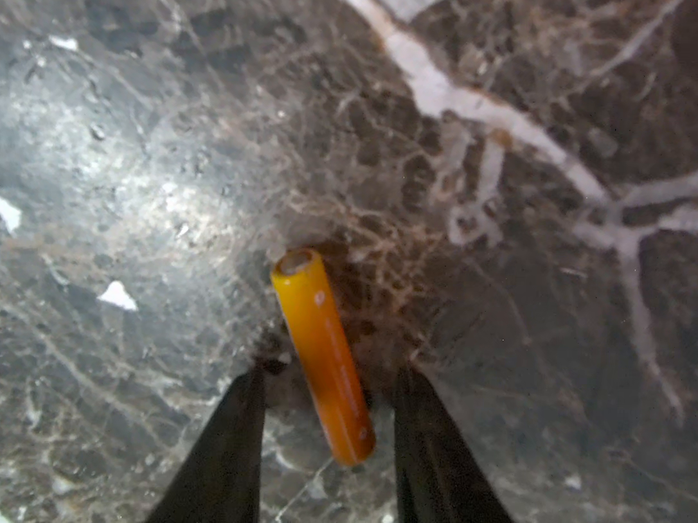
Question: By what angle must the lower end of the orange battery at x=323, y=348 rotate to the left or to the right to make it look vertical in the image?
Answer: Turn it to the left by 17°

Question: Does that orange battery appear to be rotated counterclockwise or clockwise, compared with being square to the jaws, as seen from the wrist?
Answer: Counterclockwise

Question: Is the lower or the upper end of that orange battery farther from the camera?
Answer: The lower end

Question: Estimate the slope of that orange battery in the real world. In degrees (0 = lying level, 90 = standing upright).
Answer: 0°

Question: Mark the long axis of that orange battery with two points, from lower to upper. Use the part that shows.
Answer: x=358, y=463 and x=293, y=250

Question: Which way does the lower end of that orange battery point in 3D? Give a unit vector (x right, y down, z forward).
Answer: [0.25, 0.85, 0.47]

